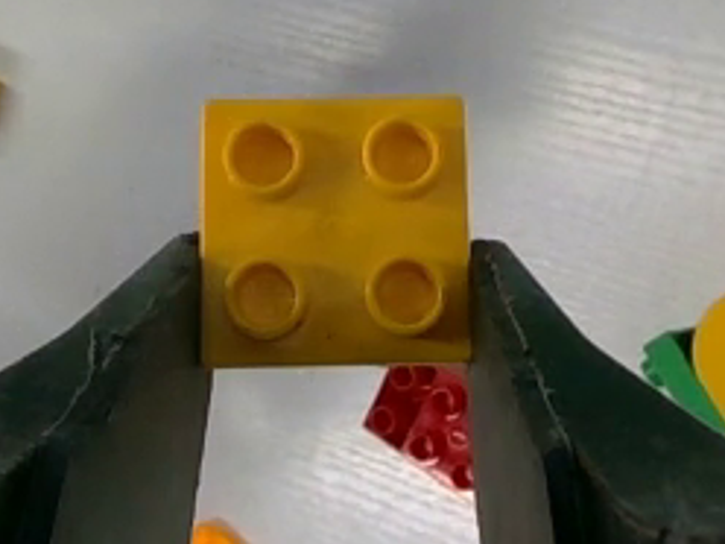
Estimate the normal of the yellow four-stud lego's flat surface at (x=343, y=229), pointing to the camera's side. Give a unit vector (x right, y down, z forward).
(0.02, 0.00, -1.00)
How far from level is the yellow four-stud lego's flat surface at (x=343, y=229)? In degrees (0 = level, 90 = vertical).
32 degrees
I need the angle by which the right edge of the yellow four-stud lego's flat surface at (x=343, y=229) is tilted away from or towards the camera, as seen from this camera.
0 degrees
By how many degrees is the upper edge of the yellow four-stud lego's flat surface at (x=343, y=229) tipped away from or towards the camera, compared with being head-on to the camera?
2 degrees away from the camera
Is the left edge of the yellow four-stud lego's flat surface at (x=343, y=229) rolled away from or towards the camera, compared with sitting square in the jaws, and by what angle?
3 degrees towards the camera
